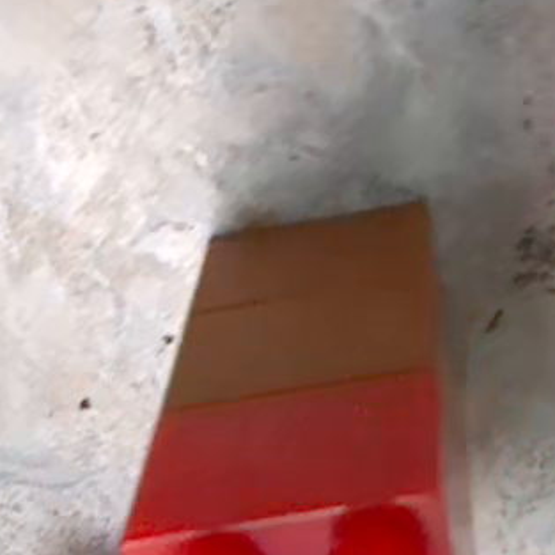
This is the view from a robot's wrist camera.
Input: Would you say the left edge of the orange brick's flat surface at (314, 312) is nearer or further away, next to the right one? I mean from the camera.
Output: Further away
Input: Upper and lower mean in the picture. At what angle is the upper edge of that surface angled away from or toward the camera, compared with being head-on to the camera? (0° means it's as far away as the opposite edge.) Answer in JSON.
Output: {"direction": "away", "degrees": 58}
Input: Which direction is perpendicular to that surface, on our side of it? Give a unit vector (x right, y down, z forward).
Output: (-0.18, -0.85, -0.49)
